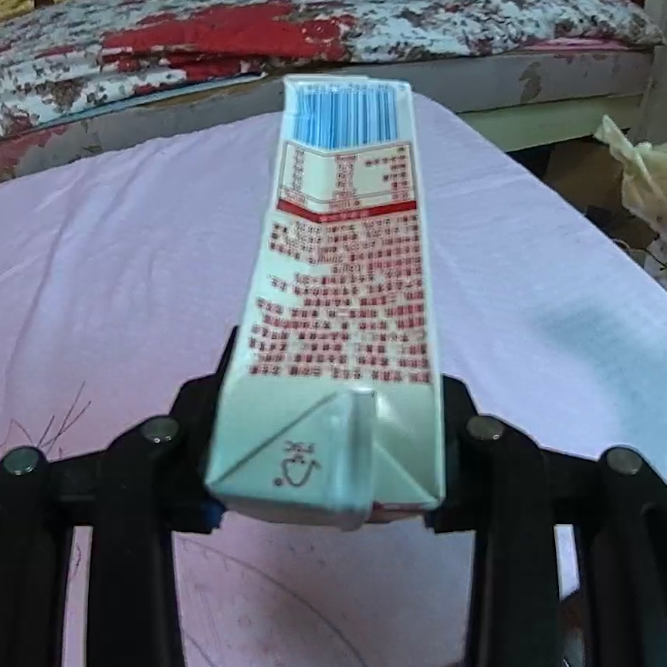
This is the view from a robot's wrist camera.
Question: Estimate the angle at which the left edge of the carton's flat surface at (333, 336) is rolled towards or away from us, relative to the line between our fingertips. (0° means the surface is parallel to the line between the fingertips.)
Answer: 0 degrees

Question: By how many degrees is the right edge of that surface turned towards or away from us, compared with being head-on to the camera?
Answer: away from us by 2 degrees

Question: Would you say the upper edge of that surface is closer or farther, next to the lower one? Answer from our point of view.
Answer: farther

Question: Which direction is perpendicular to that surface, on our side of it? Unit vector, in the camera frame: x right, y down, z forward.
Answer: x=0.03, y=-0.46, z=-0.89

